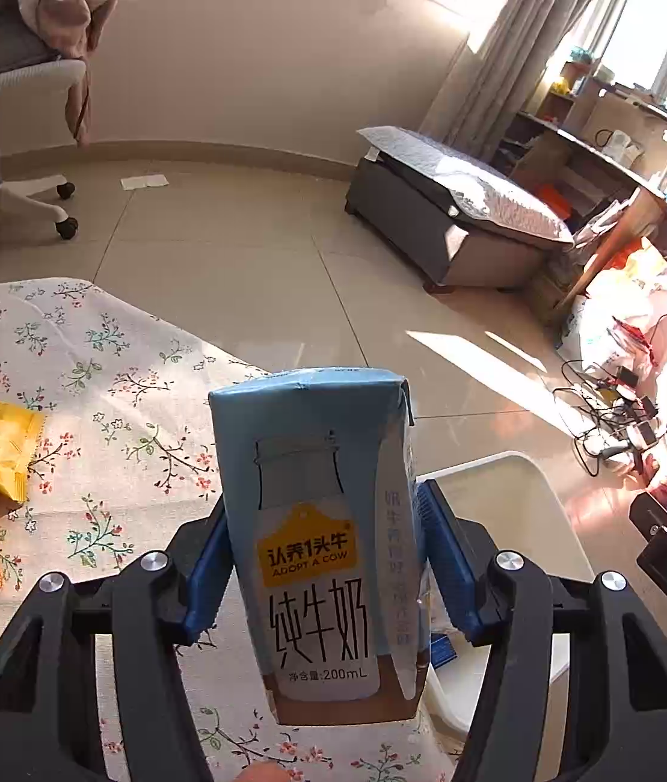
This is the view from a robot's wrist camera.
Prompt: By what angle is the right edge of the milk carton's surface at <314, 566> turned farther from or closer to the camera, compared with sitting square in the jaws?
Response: 1 deg closer.

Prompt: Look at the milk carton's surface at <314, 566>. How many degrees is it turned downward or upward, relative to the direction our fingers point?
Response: 30 deg up.

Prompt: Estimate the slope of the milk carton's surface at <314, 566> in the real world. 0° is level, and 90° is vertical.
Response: 30 deg.

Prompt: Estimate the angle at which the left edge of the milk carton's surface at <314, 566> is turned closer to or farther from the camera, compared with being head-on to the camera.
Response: 3 deg farther.

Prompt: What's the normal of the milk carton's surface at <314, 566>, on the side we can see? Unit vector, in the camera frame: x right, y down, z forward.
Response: x=-0.01, y=-0.27, z=-0.96

